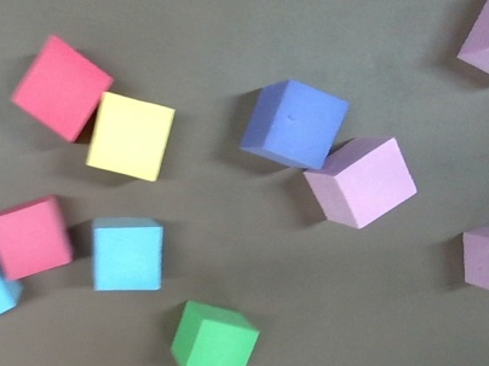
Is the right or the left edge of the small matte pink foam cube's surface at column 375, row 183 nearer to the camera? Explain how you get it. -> Normal (right, down, forward): x=0.33, y=0.09, z=-0.94
Result: left
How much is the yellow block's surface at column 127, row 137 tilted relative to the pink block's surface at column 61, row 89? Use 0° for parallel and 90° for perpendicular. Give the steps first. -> Normal (right, down, forward): x=0.34, y=0.08, z=-0.94
Other normal: x=0.33, y=0.09, z=-0.94
Result: 1 deg
